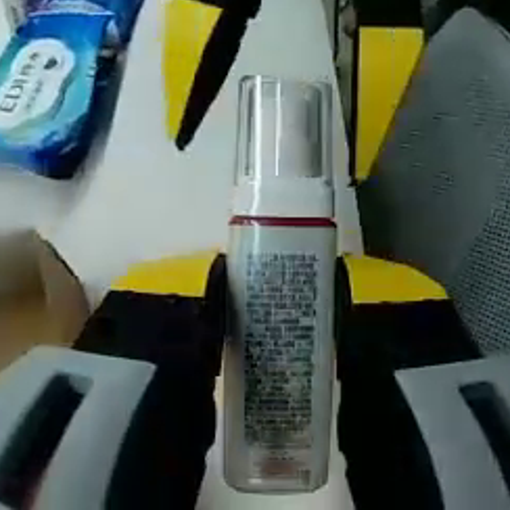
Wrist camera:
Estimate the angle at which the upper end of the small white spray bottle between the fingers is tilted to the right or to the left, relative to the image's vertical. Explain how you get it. Ends: upper column 282, row 76; lower column 278, row 492
Result: right by 1 degree
